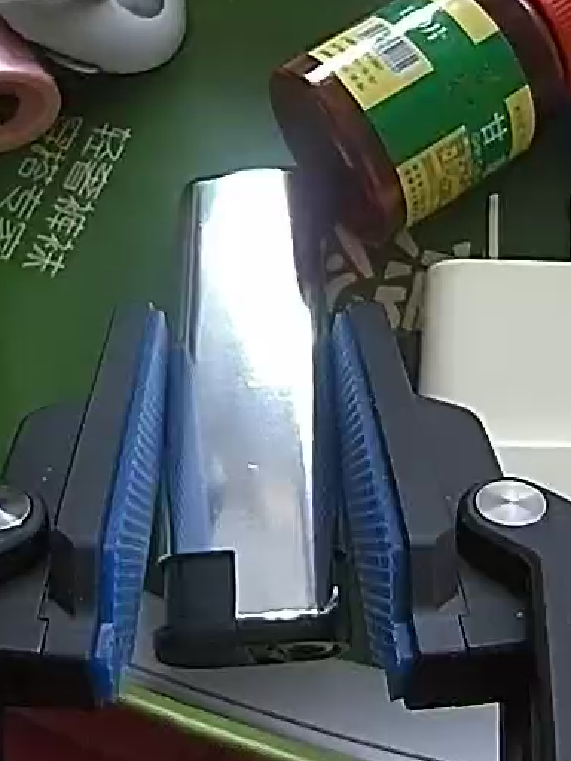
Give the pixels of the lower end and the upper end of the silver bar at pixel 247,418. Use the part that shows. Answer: 239,665 and 255,170
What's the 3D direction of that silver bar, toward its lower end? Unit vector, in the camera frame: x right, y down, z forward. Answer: (0.00, 0.89, -0.46)
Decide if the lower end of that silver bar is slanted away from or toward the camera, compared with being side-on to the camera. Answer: toward
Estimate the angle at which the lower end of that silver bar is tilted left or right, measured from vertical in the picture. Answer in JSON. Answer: {"direction": "left", "degrees": 2}
